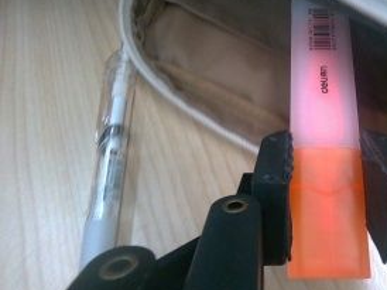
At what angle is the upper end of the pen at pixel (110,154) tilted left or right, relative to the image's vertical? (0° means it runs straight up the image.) 6 deg right
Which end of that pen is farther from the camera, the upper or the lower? upper
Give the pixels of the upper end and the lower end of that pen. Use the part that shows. (122,48) and (98,266)
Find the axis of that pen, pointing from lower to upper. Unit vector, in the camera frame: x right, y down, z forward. x=-0.01, y=-0.92, z=0.40
